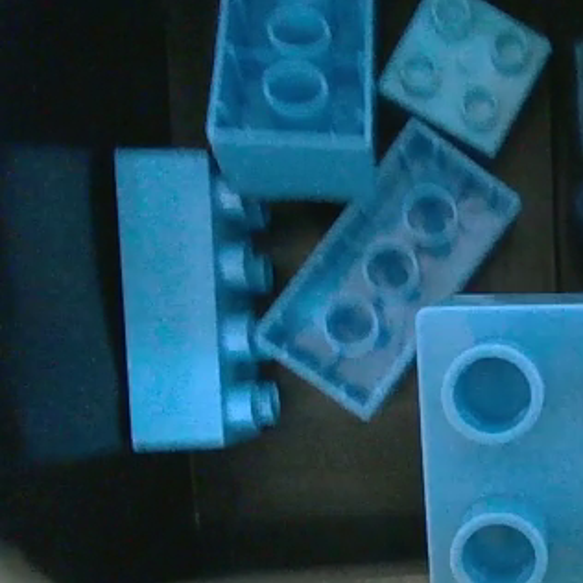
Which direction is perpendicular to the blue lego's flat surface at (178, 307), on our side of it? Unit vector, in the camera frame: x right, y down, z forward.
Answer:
(-0.22, -0.10, -0.97)
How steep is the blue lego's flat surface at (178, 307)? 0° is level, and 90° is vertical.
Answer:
3 degrees
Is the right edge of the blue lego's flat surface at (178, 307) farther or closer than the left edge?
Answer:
Closer
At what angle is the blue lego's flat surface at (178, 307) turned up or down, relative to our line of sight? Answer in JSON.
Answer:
{"direction": "up", "degrees": 5}
